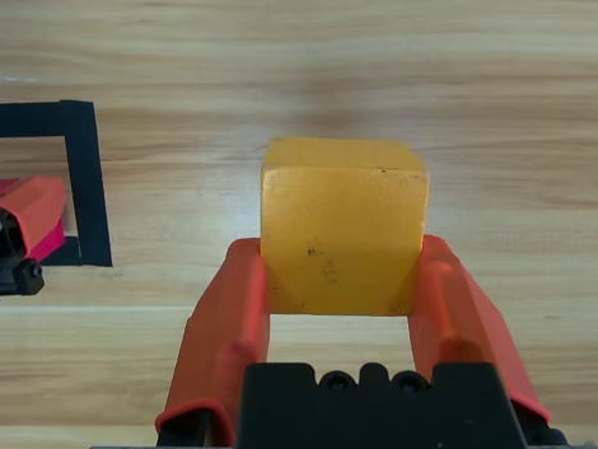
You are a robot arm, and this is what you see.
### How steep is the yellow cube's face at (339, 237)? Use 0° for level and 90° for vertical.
5 deg

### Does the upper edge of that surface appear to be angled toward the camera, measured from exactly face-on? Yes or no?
yes

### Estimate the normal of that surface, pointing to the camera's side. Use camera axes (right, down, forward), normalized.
[-0.05, 0.36, -0.93]

